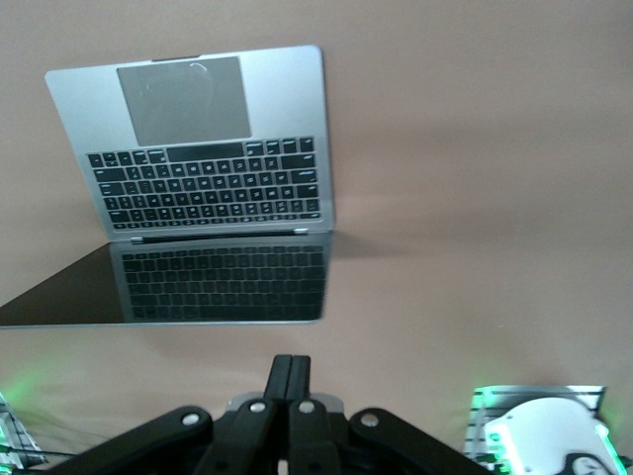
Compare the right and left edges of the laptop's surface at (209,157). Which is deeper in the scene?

The left edge.

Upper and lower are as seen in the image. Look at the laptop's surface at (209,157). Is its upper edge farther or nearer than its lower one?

Nearer.

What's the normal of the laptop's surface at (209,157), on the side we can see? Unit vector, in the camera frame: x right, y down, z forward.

x=-0.07, y=0.46, z=-0.88

